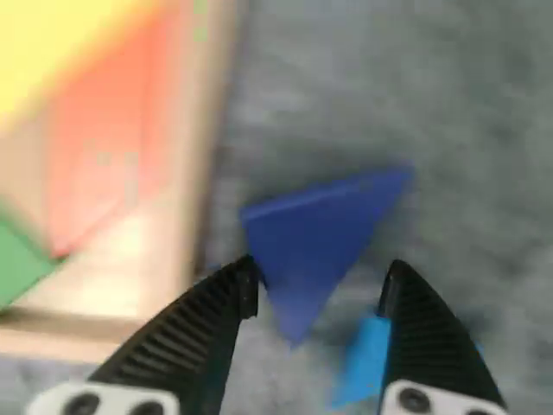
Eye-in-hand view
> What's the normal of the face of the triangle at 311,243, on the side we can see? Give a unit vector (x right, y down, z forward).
[-0.07, 0.37, -0.92]
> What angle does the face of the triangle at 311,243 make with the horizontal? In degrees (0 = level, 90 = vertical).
4°
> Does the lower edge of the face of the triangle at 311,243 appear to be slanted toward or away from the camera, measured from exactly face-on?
away from the camera
